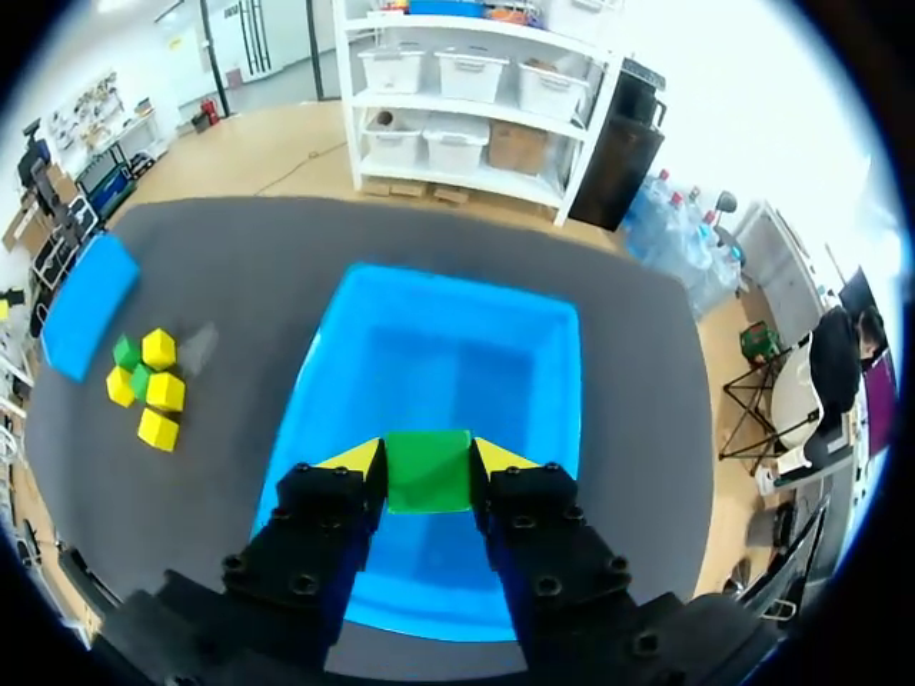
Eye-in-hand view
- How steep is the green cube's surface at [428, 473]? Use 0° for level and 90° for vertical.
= 10°.
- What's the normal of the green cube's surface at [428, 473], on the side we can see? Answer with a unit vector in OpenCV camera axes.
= x=0.07, y=-0.30, z=-0.95
